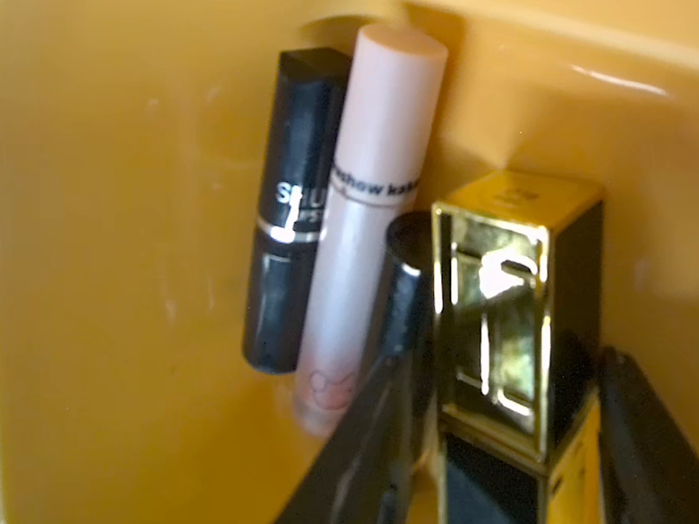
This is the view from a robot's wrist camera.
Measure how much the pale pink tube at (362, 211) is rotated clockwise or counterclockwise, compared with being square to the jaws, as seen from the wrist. 17 deg clockwise
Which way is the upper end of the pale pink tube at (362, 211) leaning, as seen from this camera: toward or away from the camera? toward the camera
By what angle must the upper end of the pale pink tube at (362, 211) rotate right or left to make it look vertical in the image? turn it 13 deg left
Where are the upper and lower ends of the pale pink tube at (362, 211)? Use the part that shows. (406, 27) and (310, 433)
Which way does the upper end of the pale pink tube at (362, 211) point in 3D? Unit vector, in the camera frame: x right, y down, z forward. x=0.17, y=-0.79, z=-0.59
